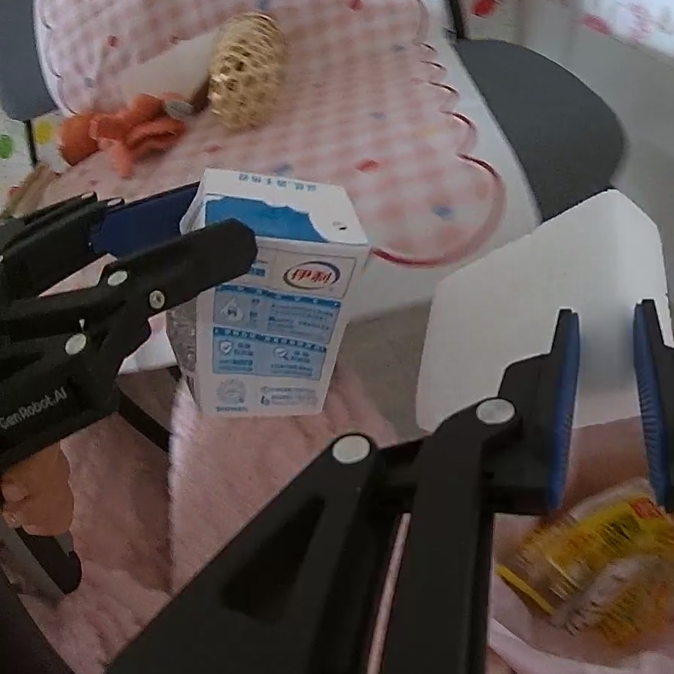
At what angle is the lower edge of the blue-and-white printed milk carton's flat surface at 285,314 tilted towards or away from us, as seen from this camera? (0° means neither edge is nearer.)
away by 47 deg

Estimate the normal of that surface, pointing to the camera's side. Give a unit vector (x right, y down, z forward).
(0.10, 0.76, -0.64)

